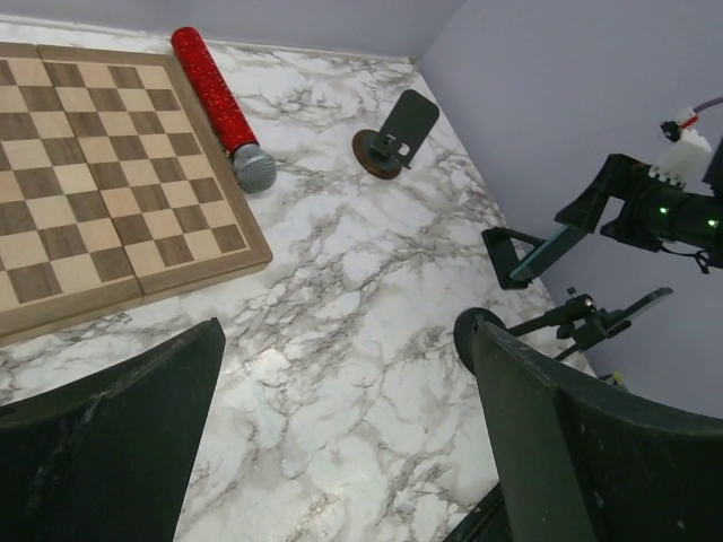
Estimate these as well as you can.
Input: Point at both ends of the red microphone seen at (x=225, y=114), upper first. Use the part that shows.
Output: (x=179, y=29) and (x=266, y=188)
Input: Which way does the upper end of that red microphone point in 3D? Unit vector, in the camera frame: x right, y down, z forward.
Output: [-0.49, -0.85, 0.20]
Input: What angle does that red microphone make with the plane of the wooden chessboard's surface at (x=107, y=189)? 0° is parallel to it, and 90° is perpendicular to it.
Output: 3°
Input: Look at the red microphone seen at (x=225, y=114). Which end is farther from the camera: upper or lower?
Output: upper
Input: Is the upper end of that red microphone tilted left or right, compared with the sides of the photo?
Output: left
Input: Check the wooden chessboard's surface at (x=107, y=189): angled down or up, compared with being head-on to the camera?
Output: up
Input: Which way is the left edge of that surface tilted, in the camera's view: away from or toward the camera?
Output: toward
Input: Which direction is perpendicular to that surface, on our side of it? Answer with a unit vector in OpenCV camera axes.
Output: [0.53, -0.42, -0.74]
